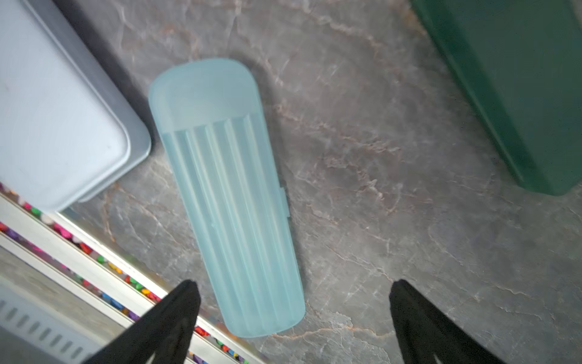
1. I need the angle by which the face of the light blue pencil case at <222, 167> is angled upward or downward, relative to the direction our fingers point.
Upward by 11°
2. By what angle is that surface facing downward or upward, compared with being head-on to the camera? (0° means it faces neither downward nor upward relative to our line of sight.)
Downward by 13°
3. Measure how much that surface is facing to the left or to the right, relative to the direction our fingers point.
To the right by 7°
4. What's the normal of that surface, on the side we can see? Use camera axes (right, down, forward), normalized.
(0.11, 0.28, -0.95)
